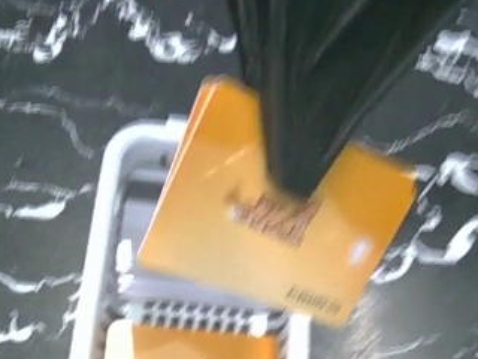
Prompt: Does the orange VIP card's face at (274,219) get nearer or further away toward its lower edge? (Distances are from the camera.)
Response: further away

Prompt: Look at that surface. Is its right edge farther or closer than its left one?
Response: farther

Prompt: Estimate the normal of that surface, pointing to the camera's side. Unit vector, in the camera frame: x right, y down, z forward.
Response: (0.45, 0.27, -0.85)

